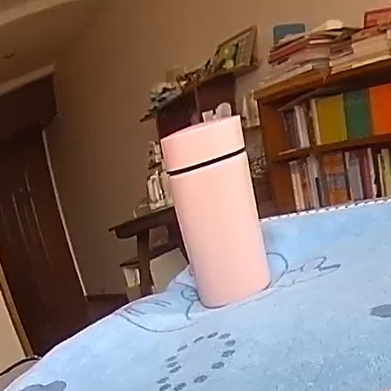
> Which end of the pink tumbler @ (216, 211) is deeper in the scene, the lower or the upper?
lower
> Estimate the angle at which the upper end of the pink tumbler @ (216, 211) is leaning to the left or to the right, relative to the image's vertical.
left by 13 deg
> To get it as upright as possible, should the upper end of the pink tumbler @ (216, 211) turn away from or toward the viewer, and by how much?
turn it away from the viewer by 4 deg
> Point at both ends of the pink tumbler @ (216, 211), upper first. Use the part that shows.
(198, 123) and (238, 300)
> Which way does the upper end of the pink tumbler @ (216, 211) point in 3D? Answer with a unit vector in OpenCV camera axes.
(-0.28, -0.94, -0.16)
